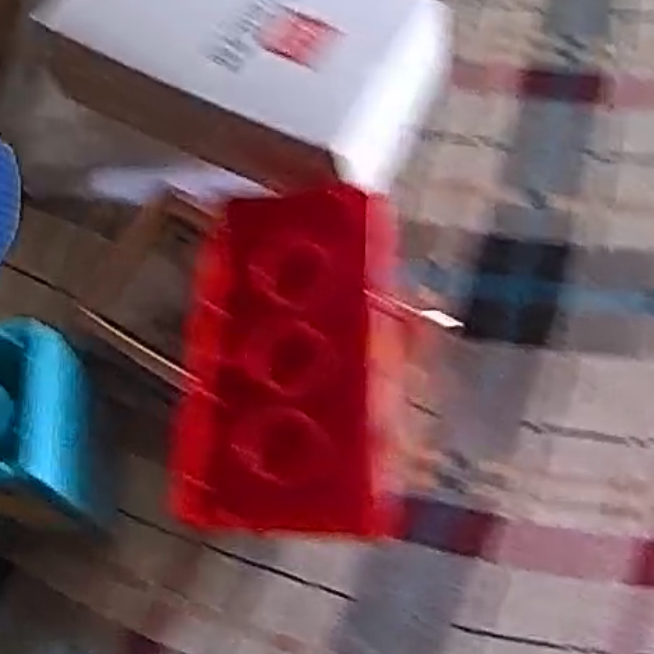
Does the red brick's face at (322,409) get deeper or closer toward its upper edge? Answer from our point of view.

deeper

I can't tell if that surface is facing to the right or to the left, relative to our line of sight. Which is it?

to the left

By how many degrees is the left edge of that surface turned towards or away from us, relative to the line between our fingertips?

away from us by 13 degrees

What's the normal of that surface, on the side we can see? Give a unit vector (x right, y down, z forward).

(-0.27, -0.28, -0.92)

